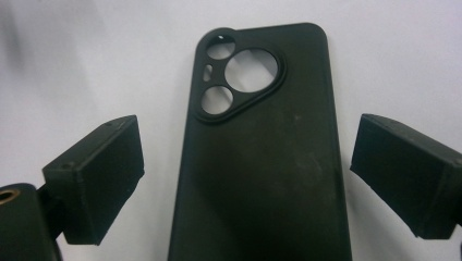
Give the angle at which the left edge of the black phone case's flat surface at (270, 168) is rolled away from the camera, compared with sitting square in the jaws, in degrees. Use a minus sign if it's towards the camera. 13
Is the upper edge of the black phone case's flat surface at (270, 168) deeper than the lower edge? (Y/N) Y
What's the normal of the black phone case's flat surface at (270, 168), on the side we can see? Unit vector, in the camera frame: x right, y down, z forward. (-0.22, -0.39, -0.90)
